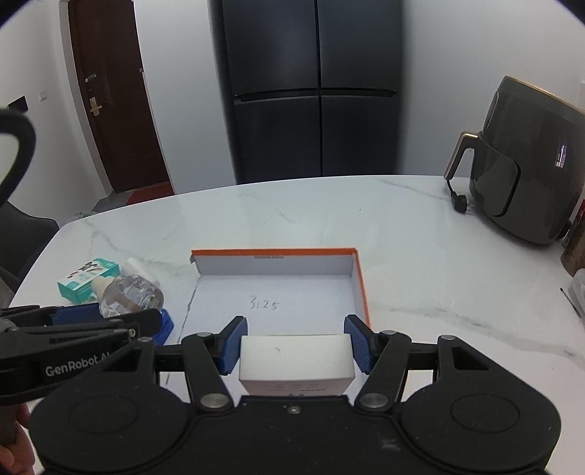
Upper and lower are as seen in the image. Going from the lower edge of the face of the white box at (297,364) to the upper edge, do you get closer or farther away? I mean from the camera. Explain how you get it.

Normal (right, down, forward): x=0.03, y=-0.71, z=-0.70
Result: Farther away

